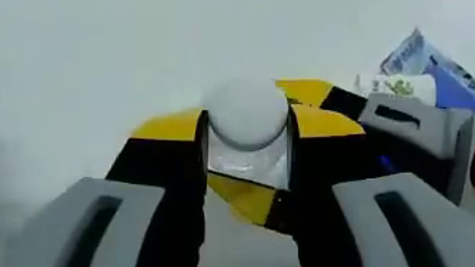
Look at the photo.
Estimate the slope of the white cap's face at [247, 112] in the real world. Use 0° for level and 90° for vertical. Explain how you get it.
Normal (right, down, forward): [-0.09, -0.16, -0.98]
Up: [0.12, -0.37, -0.92]
Result: 18°
